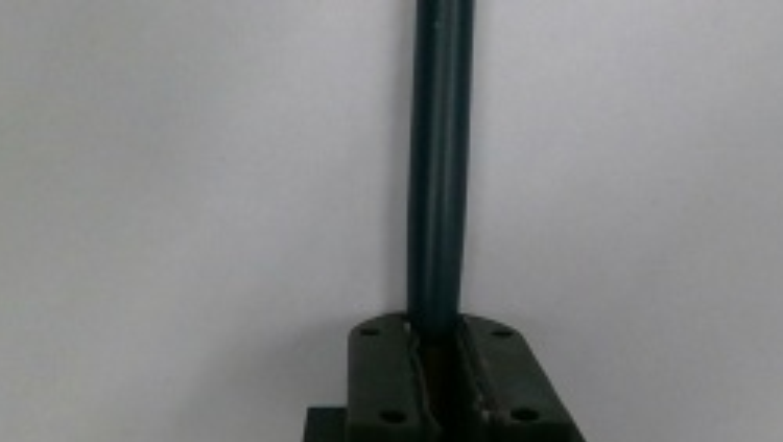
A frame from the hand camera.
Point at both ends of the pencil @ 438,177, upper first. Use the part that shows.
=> 446,0 and 430,334
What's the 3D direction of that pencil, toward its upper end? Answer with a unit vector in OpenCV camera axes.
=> x=0.03, y=-0.99, z=-0.15
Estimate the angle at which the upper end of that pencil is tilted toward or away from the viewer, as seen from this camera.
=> 5 degrees toward
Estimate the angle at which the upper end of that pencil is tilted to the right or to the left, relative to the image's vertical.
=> 3 degrees right
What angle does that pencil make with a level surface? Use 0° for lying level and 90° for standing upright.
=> 0 degrees
